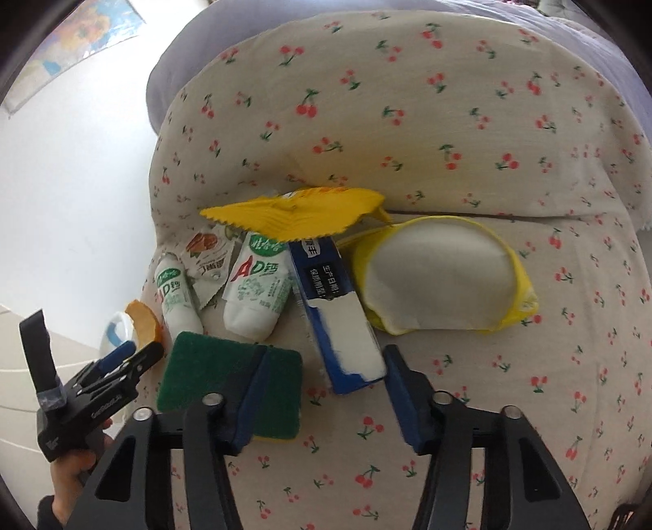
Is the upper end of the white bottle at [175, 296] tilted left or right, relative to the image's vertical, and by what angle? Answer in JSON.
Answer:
{"direction": "left", "degrees": 13}
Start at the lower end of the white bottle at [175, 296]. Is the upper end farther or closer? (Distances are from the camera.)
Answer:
farther
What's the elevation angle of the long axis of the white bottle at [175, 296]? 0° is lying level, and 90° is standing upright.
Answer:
1 degree
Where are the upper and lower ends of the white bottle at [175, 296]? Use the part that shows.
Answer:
[166, 253] and [186, 339]
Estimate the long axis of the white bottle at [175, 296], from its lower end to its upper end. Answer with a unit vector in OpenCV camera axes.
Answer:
[-0.53, -0.65, 0.54]
